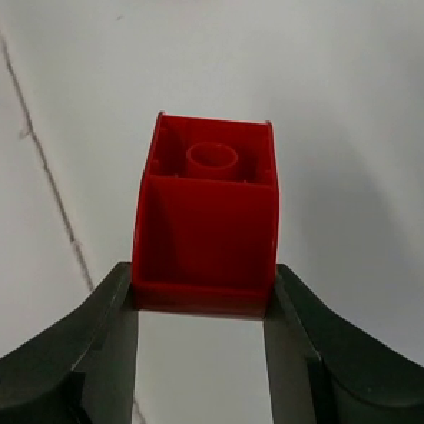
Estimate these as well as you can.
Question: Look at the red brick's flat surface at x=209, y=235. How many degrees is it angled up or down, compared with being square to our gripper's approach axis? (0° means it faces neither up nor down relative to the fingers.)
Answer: 42 degrees up

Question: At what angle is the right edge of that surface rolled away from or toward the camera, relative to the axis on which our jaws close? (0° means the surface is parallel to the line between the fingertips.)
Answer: 3 degrees toward

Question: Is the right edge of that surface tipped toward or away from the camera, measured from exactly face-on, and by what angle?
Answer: 3 degrees toward

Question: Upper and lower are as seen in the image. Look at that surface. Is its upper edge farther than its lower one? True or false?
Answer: false

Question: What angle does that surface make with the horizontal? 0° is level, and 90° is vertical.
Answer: 31 degrees

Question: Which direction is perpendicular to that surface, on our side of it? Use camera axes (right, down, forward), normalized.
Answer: (-0.04, 0.15, -0.99)

